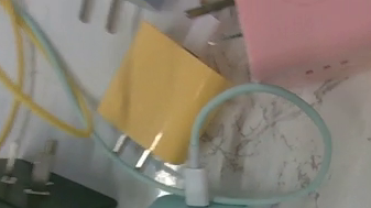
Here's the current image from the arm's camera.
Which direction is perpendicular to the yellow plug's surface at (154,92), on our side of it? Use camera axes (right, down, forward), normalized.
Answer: [-0.30, -0.11, -0.95]
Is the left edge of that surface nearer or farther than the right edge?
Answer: Farther
